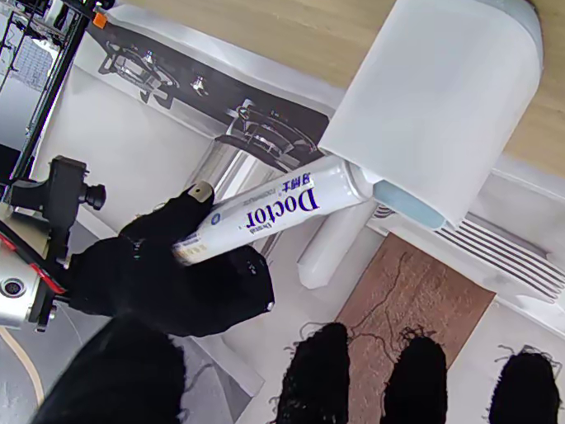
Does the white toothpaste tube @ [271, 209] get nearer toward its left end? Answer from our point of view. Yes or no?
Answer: no
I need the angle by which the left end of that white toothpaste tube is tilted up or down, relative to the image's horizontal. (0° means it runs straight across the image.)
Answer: down by 24 deg
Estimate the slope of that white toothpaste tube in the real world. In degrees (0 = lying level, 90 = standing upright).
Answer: 46 deg
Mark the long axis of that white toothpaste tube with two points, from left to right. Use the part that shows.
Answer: [174, 252] and [364, 167]
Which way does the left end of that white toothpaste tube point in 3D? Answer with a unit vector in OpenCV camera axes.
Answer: x=-0.78, y=0.35, z=0.51
